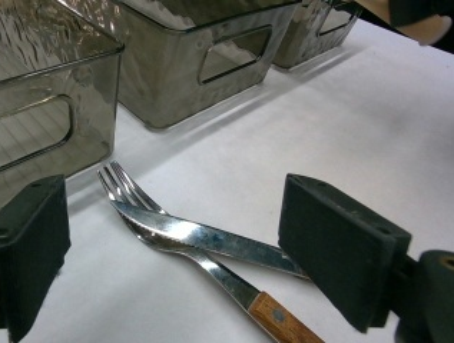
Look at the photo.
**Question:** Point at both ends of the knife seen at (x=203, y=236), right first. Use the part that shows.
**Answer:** (x=309, y=269) and (x=110, y=208)

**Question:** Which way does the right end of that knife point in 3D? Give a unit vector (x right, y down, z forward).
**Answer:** [0.95, 0.28, 0.13]

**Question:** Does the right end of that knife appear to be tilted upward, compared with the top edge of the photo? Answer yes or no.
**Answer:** No.

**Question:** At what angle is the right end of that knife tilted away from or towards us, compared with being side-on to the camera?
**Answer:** Away from us by 8°.

